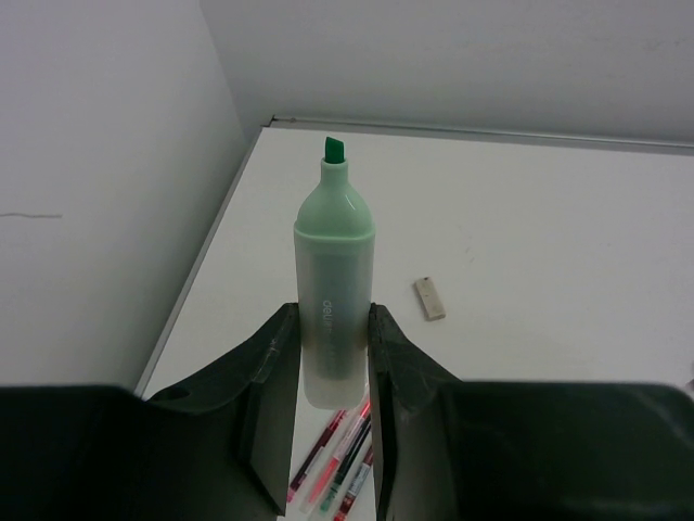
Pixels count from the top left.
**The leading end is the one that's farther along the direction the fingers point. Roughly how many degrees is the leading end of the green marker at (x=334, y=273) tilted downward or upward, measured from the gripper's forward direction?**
71° upward

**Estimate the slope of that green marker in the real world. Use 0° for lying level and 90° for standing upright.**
65°

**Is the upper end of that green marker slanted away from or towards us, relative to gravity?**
away from us

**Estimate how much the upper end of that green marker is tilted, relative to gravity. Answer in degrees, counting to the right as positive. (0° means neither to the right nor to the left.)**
10

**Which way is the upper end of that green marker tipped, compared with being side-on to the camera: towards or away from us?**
towards us

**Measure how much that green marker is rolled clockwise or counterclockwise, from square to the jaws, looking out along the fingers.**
1° clockwise

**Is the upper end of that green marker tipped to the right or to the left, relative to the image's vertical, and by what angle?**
0°

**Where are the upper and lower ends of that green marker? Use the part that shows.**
(x=333, y=138) and (x=335, y=408)

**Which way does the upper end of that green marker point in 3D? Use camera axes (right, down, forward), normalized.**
(0.01, -0.86, -0.51)

